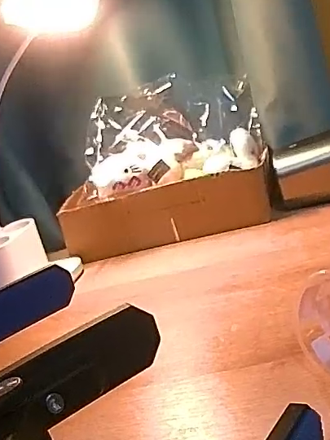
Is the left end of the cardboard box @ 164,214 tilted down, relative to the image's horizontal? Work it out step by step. Ends: left 60,239; right 270,193
Result: yes
